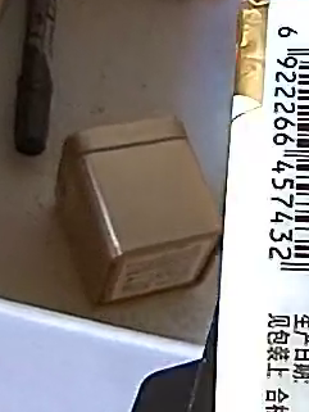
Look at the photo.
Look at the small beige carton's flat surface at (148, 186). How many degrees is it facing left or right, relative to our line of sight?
right by 14°
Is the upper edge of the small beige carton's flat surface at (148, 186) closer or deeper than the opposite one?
deeper
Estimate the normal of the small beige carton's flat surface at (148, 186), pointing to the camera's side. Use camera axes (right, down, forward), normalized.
(0.21, -0.48, -0.85)
